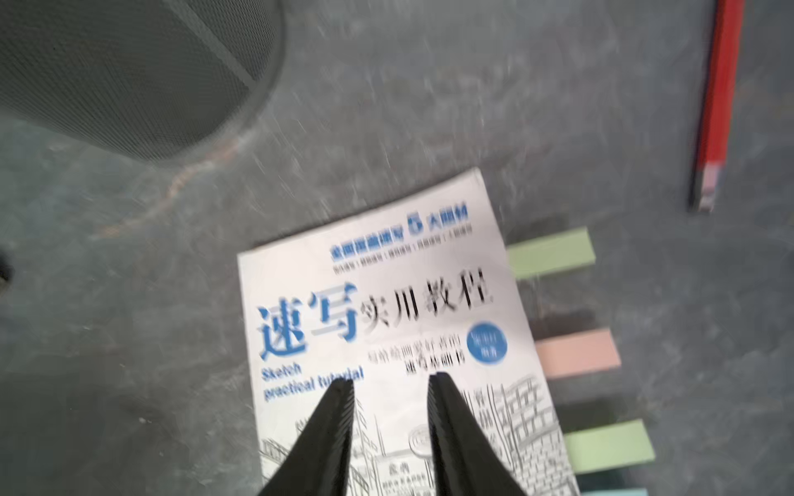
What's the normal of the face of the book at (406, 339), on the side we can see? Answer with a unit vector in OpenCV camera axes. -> (-0.21, -0.13, -0.97)
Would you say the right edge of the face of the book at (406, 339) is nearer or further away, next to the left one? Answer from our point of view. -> nearer
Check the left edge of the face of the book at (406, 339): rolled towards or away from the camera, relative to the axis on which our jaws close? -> away from the camera
